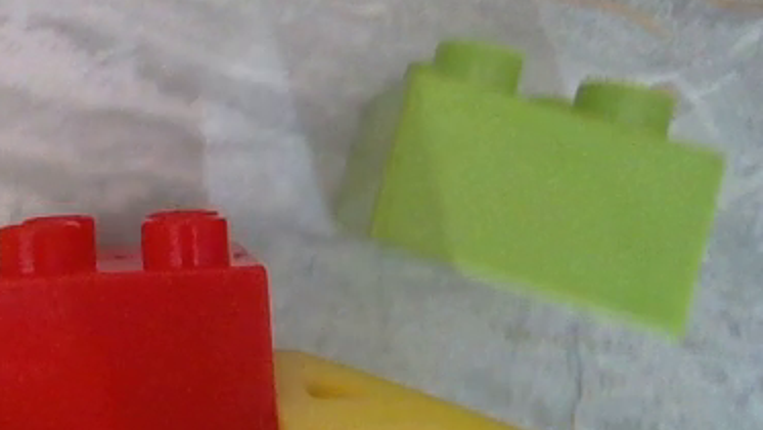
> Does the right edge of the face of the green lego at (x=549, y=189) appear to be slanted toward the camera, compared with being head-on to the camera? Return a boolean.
False
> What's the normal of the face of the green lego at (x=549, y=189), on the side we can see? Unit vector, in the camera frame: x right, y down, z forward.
(0.17, 0.04, -0.99)
